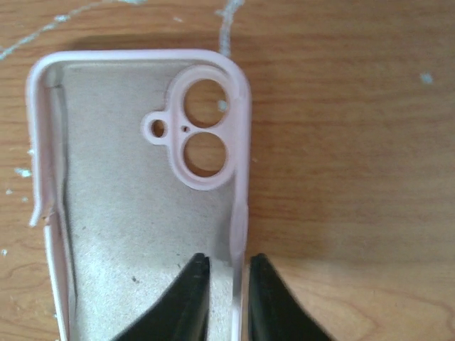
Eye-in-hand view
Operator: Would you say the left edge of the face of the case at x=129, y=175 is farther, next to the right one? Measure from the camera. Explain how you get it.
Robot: Normal (right, down, forward): x=-0.13, y=0.22, z=-0.97
Result: yes
